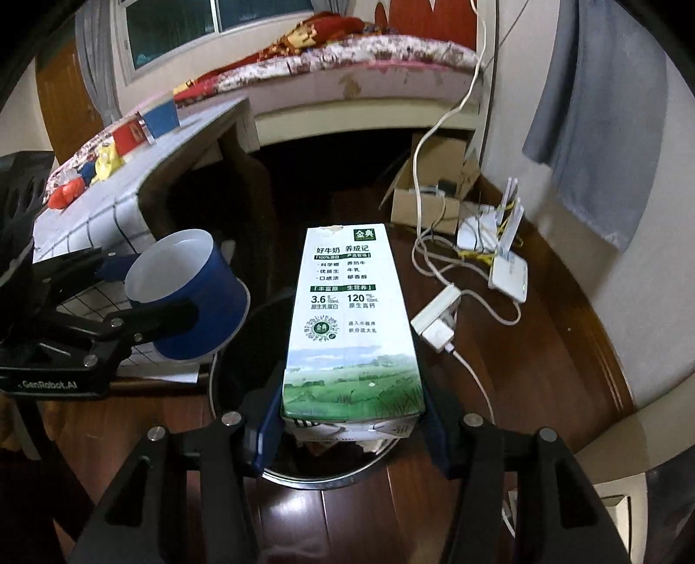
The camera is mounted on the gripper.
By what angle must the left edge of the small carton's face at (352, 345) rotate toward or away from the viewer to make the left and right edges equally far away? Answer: turn it toward the viewer by 1 degree
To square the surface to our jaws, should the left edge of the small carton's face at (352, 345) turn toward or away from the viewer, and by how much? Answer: turn it toward the viewer by 1 degree
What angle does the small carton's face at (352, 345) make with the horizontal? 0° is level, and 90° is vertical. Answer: 7 degrees
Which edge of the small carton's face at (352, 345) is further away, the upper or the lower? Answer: the upper edge
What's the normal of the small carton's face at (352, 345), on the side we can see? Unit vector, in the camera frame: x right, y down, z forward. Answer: x=-0.03, y=-0.73, z=-0.68
